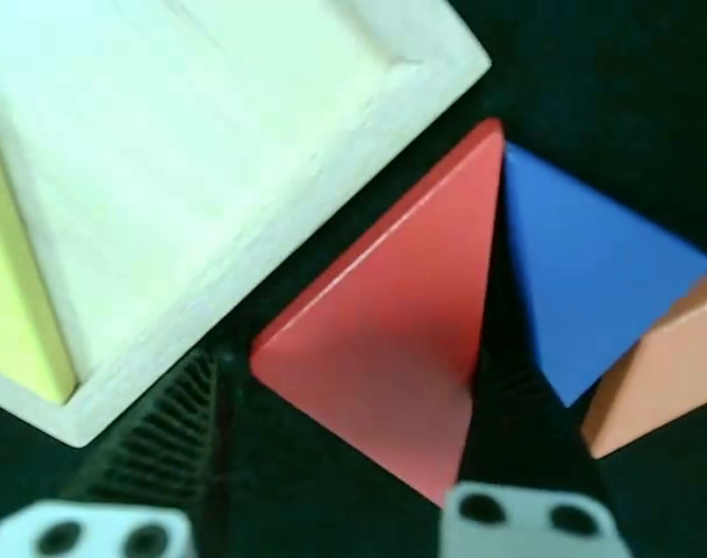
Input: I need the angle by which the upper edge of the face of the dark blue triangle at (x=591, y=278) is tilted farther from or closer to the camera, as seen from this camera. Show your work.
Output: Normal (right, down, forward): x=0.00, y=0.47, z=-0.88
Result: 30° closer
